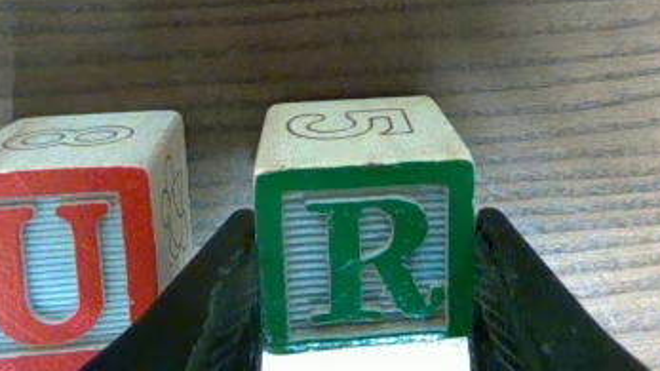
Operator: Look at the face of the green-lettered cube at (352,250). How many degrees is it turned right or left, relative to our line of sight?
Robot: 3 degrees right
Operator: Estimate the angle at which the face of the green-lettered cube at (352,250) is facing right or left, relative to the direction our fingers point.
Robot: 3 degrees right
